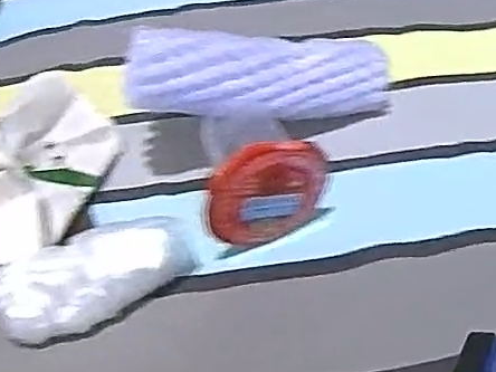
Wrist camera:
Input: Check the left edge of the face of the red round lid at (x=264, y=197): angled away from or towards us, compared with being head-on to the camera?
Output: Towards.
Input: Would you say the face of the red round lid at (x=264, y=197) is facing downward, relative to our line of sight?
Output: Yes.
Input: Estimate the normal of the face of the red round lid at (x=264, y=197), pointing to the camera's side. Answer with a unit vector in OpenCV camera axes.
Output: [0.37, 0.66, -0.65]
